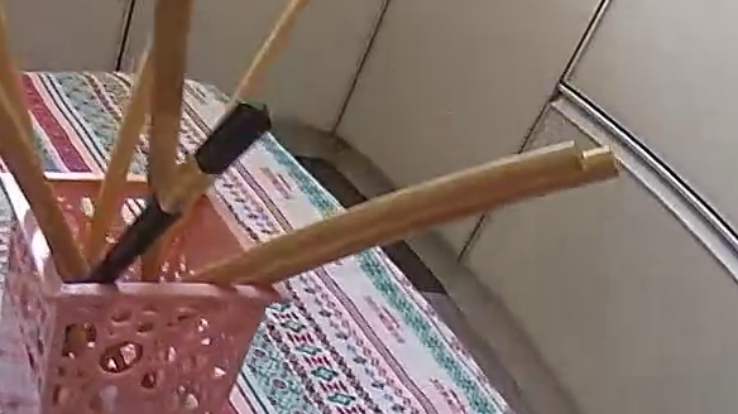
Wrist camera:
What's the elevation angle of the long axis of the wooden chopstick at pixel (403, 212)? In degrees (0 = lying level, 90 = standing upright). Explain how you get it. Ends: right (612, 154); left (197, 292)
Axis, left to right (right, down, forward): (0.82, -0.35, -0.45)
Up: (0.41, -0.83, -0.38)
Result: 53 degrees
